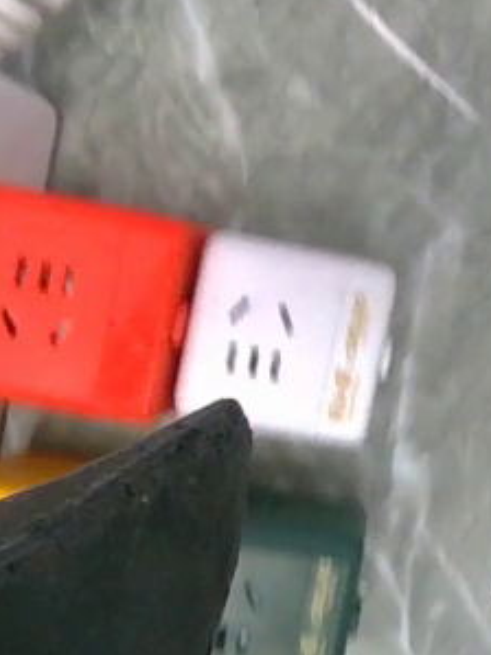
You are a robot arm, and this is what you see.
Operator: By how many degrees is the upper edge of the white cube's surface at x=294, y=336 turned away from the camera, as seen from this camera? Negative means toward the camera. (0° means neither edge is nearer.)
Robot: -1
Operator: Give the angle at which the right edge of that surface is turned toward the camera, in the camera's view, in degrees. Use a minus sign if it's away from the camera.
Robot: 4
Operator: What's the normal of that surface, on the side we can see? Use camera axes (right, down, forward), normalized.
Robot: x=-0.12, y=0.01, z=-0.99
